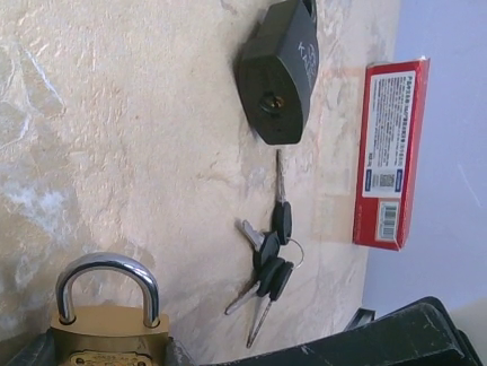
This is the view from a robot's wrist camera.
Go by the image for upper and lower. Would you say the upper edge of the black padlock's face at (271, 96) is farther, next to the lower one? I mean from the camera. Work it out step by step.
Normal (right, down, forward): (-0.28, 0.74, -0.61)
Result: No

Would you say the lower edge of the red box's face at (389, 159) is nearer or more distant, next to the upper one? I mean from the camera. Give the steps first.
Normal (right, down, forward): (-0.33, 0.28, -0.90)
Result: More distant

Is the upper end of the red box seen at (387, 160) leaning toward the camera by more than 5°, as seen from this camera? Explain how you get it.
Ends: upper (395, 62); lower (380, 249)
Axis, lower to upper (right, down, forward): (-0.08, -0.96, -0.26)
Result: Yes

